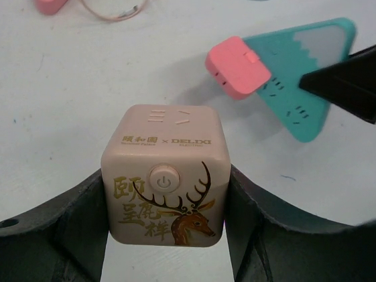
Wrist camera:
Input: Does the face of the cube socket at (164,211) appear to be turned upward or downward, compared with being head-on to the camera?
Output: down
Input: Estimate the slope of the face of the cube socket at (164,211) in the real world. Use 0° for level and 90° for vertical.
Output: 36°
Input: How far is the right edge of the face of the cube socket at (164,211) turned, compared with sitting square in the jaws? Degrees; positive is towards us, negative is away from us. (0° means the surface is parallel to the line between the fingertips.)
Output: 2
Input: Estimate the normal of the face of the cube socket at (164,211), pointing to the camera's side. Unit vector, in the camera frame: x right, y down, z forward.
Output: (0.00, 0.38, -0.93)
